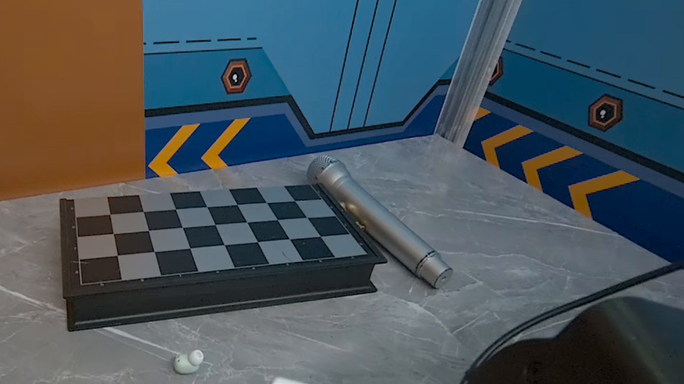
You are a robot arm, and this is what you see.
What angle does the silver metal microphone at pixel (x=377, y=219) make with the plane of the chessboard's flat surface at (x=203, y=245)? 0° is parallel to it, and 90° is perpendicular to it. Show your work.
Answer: Ends: left (x=313, y=159); right (x=445, y=282)
Axis, right to left (right, down, forward): x=-0.60, y=-0.54, z=0.59
Other normal: x=0.22, y=-0.87, z=-0.44
Result: 4 degrees
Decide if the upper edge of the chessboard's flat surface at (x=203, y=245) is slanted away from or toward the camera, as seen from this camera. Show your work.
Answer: Normal (right, down, forward): x=0.22, y=-0.87, z=-0.44
Result: away
